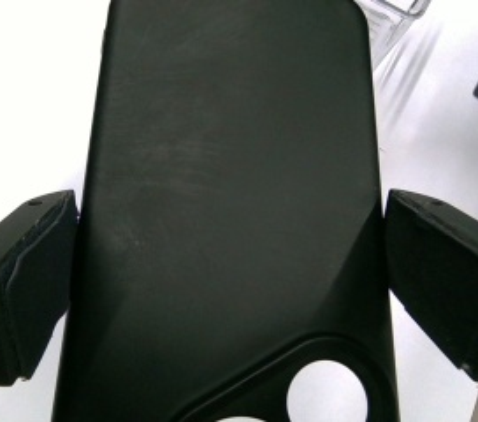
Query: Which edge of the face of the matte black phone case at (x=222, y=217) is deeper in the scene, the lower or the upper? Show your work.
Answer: Normal (right, down, forward): x=0.17, y=-0.24, z=-0.96
Result: upper
